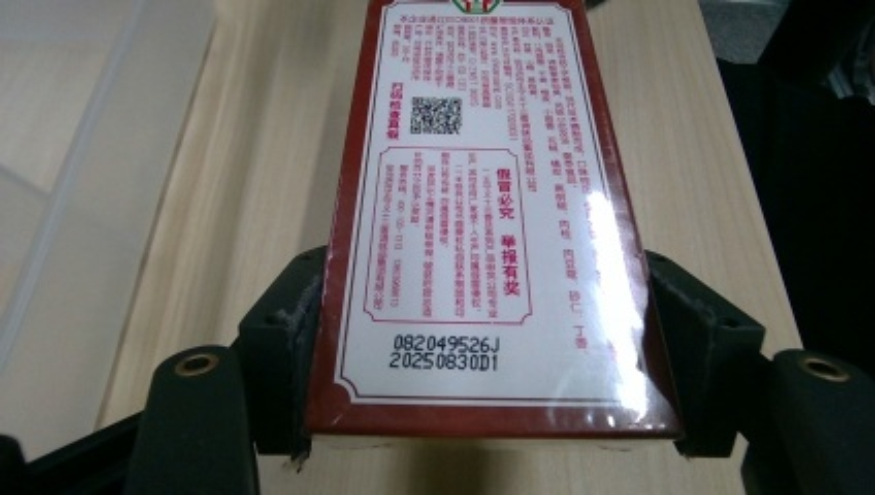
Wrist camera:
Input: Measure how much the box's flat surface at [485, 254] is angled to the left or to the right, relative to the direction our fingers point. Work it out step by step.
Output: Normal (right, down, forward): [0.00, -0.44, -0.90]
Fingers: [0.00, -0.30, 0.95]
Result: 0 degrees.
